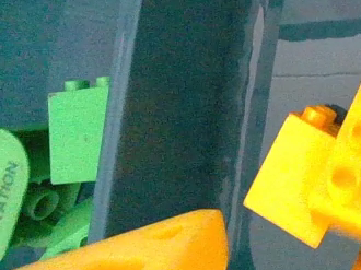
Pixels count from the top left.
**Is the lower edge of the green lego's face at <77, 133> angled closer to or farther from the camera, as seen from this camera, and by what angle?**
5° farther from the camera

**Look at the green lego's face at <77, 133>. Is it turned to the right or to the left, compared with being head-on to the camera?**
To the left

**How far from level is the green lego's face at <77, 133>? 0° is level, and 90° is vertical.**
1°

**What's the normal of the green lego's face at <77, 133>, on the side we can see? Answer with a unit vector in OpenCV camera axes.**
x=-0.54, y=0.08, z=-0.84

